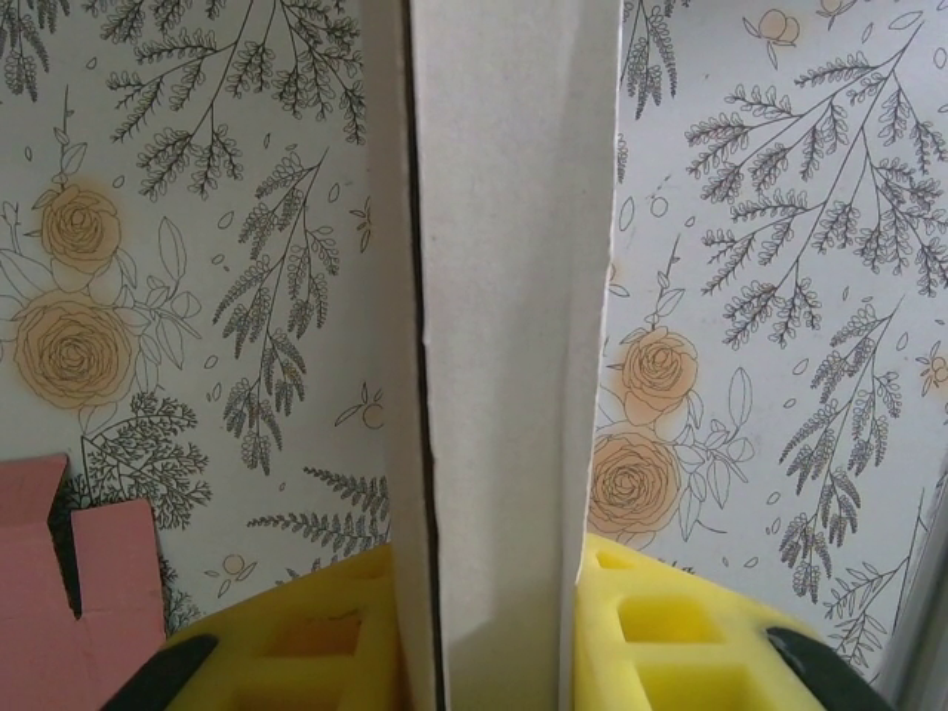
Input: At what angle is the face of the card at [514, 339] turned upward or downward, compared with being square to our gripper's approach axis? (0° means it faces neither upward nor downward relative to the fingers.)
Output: 14 degrees up
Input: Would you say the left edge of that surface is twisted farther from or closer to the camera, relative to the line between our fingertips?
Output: Closer
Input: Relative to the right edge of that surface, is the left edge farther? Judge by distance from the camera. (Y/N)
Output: N
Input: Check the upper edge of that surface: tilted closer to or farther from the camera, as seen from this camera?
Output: Closer
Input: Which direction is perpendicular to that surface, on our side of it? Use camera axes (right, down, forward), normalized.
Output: (0.24, 0.19, -0.95)
